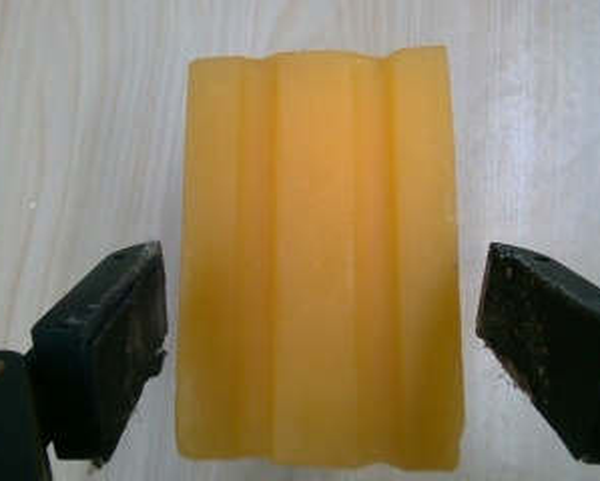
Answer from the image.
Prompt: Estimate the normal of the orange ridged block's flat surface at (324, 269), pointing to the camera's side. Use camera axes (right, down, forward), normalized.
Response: (-0.07, -0.14, -0.99)

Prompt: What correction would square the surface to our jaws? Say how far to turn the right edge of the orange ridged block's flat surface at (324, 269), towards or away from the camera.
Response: turn it away from the camera by 6°

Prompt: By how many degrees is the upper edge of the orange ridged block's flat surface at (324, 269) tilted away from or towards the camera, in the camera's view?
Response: away by 4°

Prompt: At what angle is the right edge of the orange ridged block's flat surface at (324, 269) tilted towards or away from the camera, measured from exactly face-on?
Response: towards by 1°

